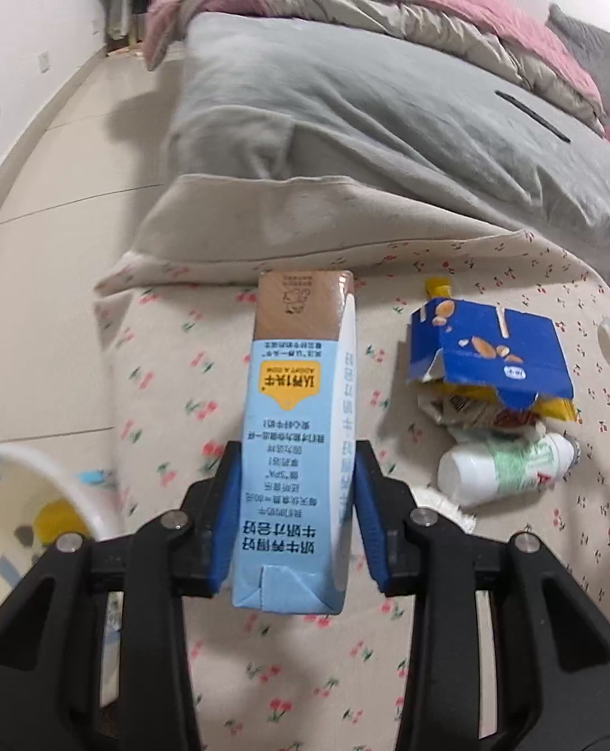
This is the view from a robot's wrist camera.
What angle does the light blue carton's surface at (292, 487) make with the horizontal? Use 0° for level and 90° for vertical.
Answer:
15°
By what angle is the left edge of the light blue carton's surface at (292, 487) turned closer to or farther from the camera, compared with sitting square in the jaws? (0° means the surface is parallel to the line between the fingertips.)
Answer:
5° farther
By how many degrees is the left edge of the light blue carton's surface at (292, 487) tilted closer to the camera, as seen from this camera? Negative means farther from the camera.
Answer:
-5
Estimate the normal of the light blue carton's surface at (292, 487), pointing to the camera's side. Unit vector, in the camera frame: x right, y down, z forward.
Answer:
x=-0.06, y=-0.31, z=-0.95
